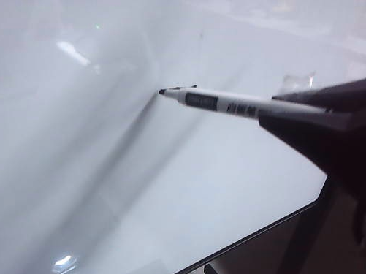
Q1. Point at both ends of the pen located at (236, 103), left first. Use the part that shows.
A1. (158, 93) and (324, 113)

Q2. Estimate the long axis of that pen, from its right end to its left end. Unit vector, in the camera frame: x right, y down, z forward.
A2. [-0.82, -0.18, 0.54]

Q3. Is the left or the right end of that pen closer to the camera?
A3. The right end.

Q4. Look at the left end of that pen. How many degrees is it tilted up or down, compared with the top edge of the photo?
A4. 7 deg up.

